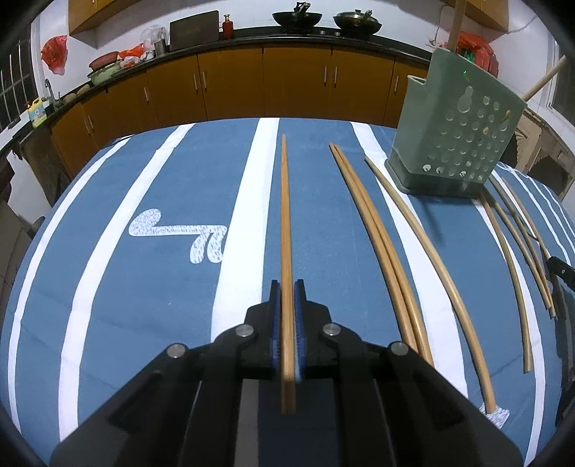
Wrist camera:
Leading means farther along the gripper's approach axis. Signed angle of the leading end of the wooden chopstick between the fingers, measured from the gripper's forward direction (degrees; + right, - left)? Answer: -1
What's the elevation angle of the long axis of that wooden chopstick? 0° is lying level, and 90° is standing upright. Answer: 3 degrees
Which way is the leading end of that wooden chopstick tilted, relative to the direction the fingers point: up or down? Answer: up
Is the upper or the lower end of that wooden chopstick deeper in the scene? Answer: the upper end
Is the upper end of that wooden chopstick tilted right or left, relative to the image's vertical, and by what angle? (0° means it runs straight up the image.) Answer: left by 1 degree
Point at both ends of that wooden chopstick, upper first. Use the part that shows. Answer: (283, 134) and (289, 413)
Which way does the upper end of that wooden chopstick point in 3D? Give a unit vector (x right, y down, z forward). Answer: x=-0.02, y=-0.75, z=0.66
